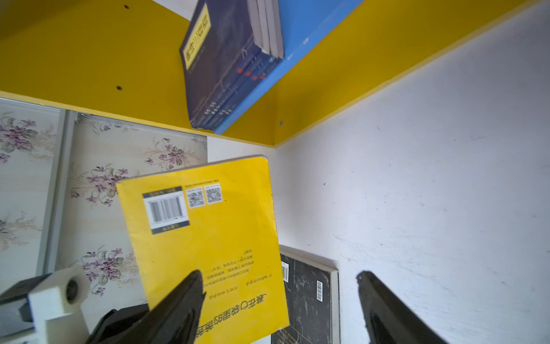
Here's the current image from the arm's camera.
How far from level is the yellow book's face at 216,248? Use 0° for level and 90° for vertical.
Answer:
67°.
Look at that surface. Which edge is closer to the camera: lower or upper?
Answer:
The upper edge.
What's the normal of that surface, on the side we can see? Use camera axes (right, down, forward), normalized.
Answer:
x=0.27, y=0.11, z=-0.96
